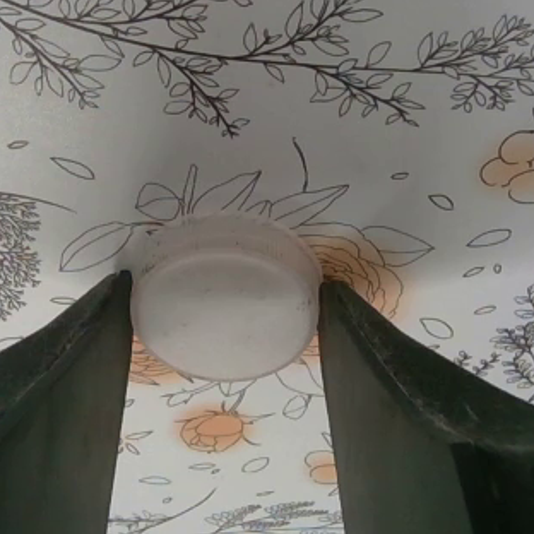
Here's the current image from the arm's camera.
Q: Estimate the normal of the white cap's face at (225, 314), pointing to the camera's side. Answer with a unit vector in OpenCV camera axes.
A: x=0.02, y=0.61, z=-0.79
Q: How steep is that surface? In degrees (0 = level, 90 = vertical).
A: 6 degrees.
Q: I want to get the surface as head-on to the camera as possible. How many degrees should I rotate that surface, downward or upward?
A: Turn it 41 degrees up.
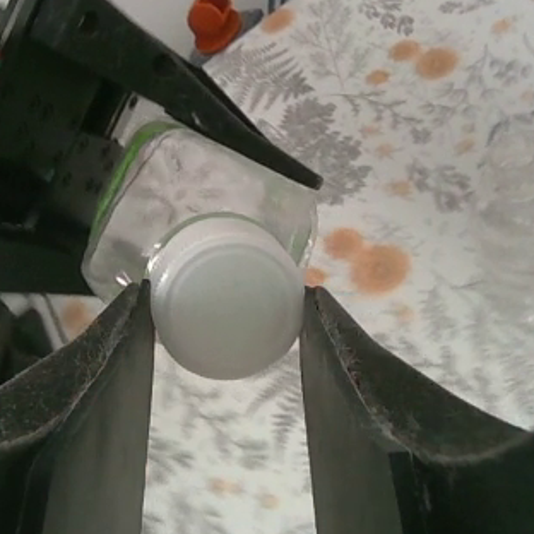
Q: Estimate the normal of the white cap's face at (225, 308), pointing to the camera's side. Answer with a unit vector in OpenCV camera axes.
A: x=0.13, y=0.28, z=-0.95
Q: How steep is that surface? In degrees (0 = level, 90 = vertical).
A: 57 degrees.
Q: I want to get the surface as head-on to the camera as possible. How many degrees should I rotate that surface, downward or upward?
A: Turn it 20 degrees up.
